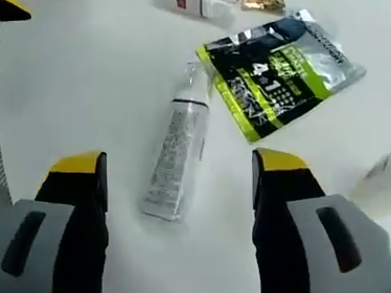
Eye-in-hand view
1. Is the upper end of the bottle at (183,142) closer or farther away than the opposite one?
Farther away.
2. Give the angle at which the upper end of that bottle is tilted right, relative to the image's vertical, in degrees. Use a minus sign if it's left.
14
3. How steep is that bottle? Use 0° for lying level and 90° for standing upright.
2 degrees.
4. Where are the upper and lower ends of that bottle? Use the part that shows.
(201,63) and (163,218)
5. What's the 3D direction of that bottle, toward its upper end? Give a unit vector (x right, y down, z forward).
[0.18, -0.90, 0.39]
